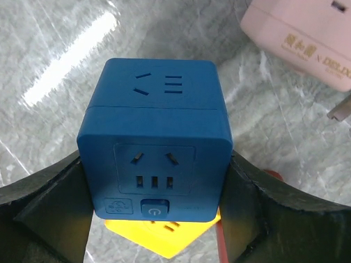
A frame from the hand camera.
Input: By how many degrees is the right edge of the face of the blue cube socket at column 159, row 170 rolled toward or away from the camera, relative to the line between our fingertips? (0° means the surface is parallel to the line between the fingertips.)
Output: 0°
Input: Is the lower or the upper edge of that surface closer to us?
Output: the upper edge
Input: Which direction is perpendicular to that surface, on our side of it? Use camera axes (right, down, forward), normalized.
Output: x=0.01, y=0.64, z=-0.77
